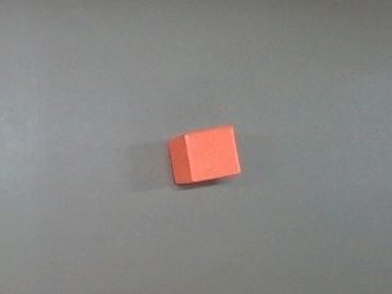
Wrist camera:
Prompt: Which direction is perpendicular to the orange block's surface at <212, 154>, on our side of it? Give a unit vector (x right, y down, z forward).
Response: x=0.36, y=-0.08, z=-0.93

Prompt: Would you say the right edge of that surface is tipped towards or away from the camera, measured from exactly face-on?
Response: Away.

